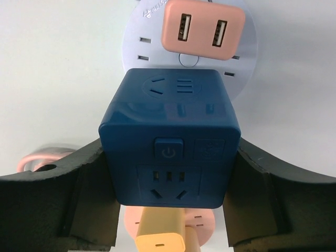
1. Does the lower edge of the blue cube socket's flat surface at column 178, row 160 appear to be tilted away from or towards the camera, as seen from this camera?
away
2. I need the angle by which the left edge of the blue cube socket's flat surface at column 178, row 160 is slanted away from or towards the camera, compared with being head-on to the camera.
3° away
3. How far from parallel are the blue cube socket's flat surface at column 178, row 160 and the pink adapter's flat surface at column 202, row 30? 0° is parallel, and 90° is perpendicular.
3°
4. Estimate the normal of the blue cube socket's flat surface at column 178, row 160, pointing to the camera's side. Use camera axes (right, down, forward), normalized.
(-0.09, 0.53, -0.84)
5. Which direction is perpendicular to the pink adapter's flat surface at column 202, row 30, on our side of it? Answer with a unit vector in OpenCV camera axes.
(-0.05, 0.55, -0.83)
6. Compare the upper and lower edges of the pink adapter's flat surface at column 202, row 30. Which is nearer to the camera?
upper
